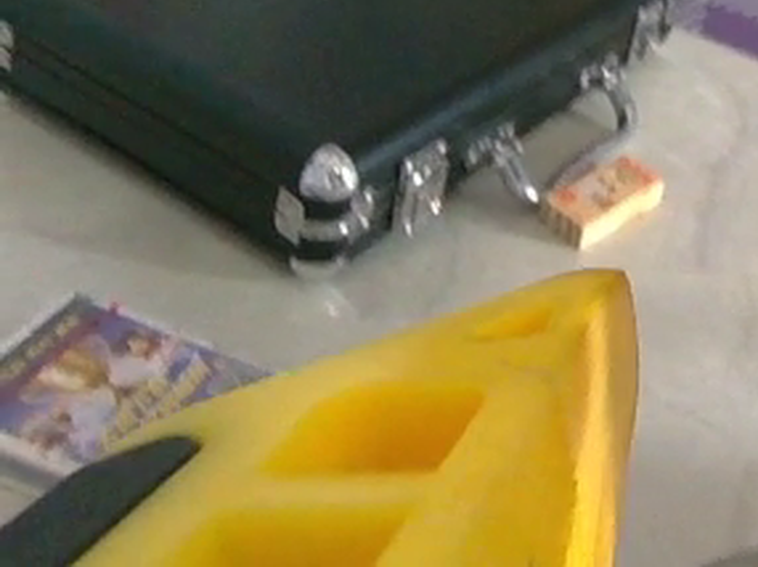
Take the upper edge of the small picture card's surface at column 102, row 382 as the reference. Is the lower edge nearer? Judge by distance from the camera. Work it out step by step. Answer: Normal (right, down, forward): x=0.06, y=-0.70, z=-0.71
Result: Yep
